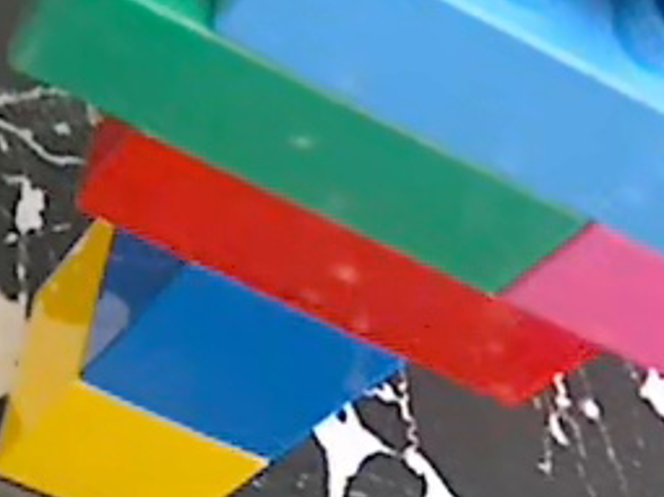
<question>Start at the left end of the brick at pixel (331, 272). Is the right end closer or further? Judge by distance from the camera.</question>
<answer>Further.</answer>
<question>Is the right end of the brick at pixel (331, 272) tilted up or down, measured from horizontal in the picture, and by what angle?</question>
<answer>Down by 25°.</answer>
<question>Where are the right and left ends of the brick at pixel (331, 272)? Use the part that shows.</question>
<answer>(578, 388) and (88, 159)</answer>
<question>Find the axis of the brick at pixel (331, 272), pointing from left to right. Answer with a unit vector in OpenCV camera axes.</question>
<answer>[0.87, 0.39, 0.31]</answer>
